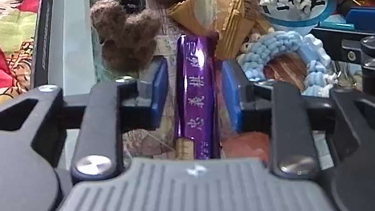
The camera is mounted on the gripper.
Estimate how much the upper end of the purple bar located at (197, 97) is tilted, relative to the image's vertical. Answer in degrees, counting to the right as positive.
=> -1
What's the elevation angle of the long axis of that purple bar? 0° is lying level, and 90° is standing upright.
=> 0°
